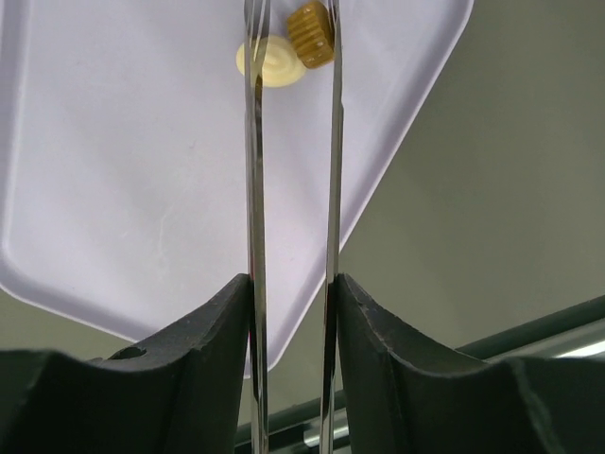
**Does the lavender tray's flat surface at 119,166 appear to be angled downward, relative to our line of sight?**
yes

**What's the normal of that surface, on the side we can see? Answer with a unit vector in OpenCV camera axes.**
(-0.04, 0.41, -0.91)

